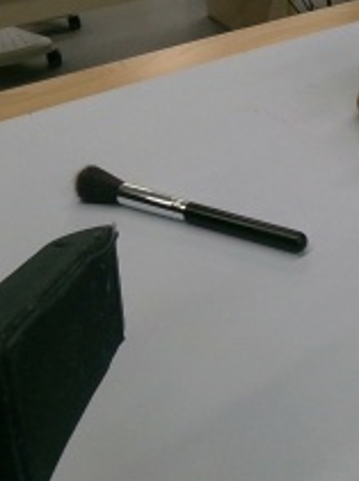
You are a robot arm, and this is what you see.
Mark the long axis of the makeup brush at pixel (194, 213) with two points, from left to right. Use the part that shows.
(76, 179) and (305, 245)
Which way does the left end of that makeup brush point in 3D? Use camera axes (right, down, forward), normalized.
(-0.88, -0.27, 0.40)
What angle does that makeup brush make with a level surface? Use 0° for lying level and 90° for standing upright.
2 degrees
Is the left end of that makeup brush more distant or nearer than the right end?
More distant
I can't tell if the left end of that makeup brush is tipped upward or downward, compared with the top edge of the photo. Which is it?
Up
